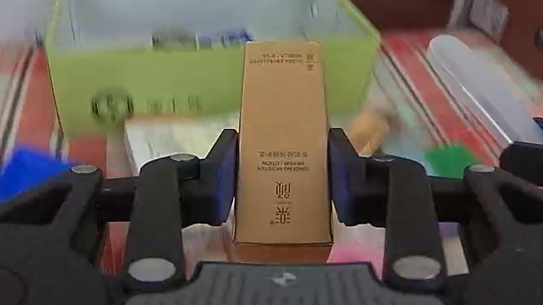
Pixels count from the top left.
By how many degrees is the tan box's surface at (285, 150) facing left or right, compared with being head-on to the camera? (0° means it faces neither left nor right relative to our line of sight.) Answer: left by 2°
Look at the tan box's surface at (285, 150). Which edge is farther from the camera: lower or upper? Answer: upper
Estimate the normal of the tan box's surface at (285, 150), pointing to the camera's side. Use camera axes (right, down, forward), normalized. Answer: x=-0.06, y=-0.39, z=-0.92
